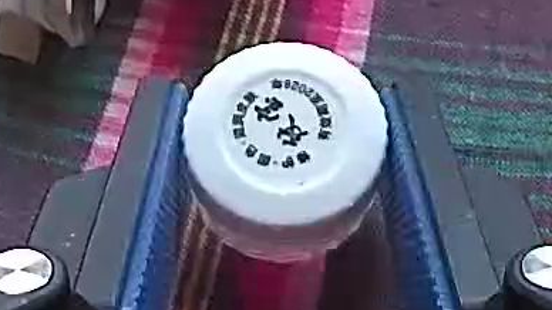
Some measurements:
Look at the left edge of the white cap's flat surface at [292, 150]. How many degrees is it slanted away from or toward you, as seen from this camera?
0°.
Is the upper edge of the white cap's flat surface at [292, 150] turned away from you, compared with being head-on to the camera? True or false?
True.
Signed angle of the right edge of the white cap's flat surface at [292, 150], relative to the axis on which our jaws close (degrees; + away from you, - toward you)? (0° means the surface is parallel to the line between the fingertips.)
-2
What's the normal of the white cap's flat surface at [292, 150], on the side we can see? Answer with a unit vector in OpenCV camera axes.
(-0.02, -0.30, -0.95)
